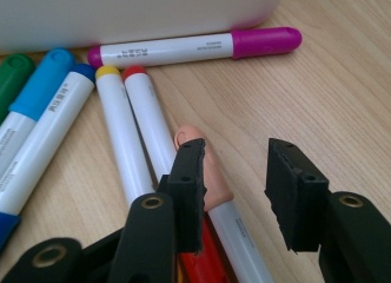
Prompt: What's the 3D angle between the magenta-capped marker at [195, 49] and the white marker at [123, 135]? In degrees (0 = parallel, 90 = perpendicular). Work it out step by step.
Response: Ends: right [301, 38]; left [88, 60]
Axis, left to right (right, down, forward): [0.99, -0.14, 0.02]
Other ends: upper [105, 66]; lower [142, 200]
Other axis, lower to upper: [-0.33, -0.89, 0.32]
Result: 79°

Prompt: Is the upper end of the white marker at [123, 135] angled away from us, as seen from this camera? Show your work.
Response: Ends: upper [105, 66]; lower [142, 200]
Axis, lower to upper (right, down, forward): [-0.33, -0.89, 0.32]
Result: yes

